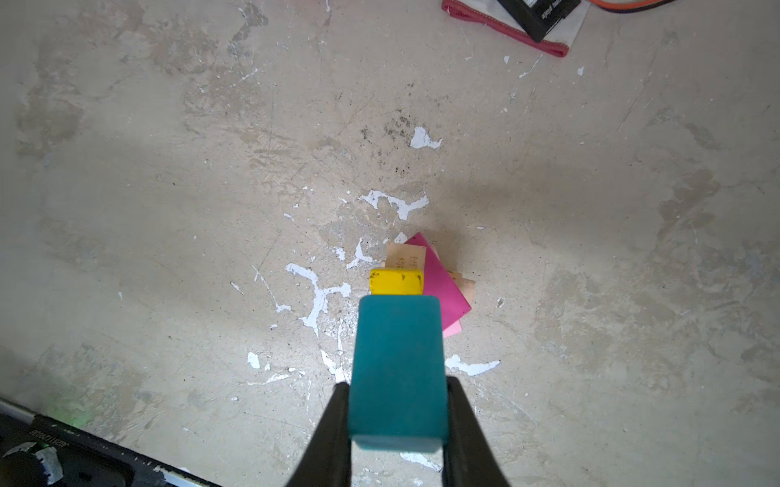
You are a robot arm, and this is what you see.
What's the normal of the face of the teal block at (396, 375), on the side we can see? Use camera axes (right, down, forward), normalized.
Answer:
(-0.03, -0.62, -0.78)
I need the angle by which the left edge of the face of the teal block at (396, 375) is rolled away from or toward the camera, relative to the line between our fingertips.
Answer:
2 degrees away from the camera.
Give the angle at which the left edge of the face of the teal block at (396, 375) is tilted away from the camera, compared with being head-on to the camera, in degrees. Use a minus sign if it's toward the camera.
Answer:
1
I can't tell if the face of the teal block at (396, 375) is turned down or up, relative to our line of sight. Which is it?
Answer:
Up.
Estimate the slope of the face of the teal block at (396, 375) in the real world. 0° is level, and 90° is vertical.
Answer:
37 degrees.
